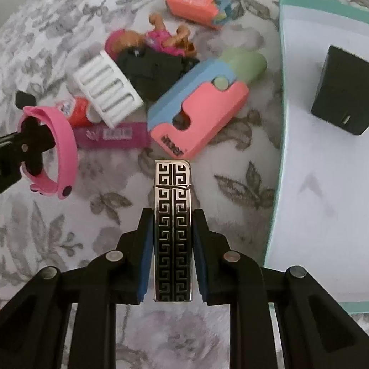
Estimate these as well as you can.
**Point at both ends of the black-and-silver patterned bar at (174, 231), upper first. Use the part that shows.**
(172, 160) and (176, 301)

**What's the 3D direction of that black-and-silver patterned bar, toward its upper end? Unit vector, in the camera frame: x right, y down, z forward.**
x=-0.05, y=-0.98, z=0.18

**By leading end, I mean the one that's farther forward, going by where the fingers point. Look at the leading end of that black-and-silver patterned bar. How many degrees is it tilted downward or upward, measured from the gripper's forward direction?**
up by 58 degrees

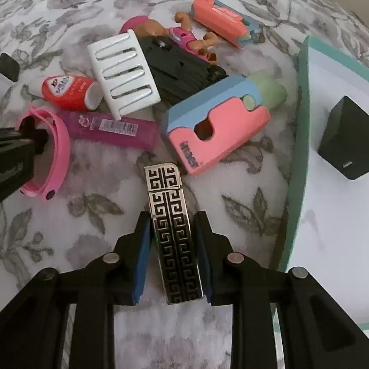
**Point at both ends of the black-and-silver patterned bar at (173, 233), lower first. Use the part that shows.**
(187, 301) and (159, 164)

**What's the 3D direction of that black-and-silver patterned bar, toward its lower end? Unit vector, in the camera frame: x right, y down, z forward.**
x=0.21, y=0.96, z=-0.20

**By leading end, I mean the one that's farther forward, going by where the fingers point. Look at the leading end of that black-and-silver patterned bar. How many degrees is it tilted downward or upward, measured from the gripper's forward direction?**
up by 57 degrees

